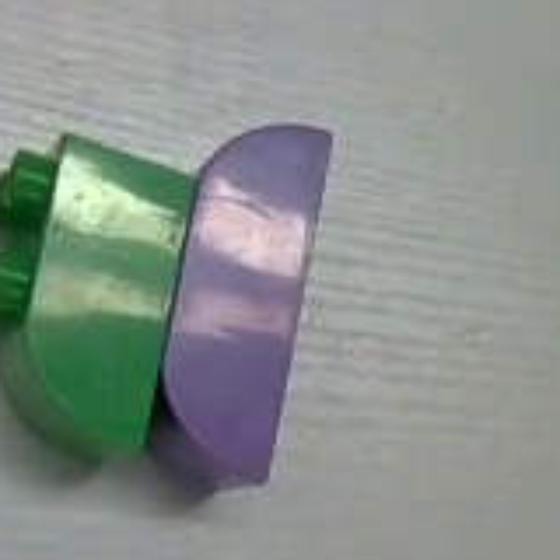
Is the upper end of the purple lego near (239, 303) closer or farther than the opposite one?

Farther.

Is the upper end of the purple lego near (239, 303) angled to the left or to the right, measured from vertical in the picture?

Right.

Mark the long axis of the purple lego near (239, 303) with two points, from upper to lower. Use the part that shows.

(280, 115) and (199, 485)

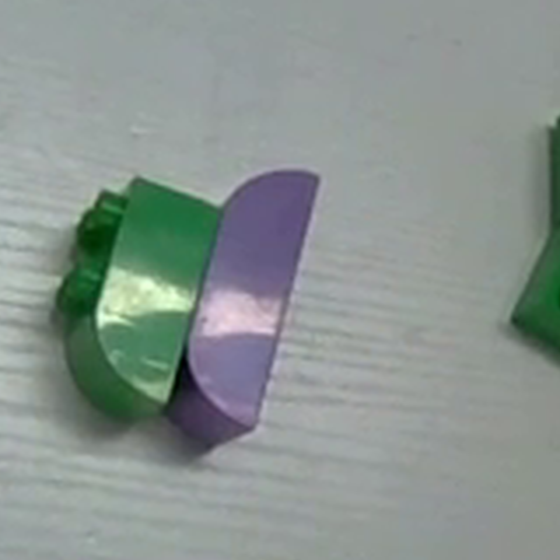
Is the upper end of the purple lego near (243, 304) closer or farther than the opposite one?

Farther.

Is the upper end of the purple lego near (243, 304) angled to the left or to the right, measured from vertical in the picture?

Right.

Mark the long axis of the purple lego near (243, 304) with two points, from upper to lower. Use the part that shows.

(278, 163) and (210, 444)

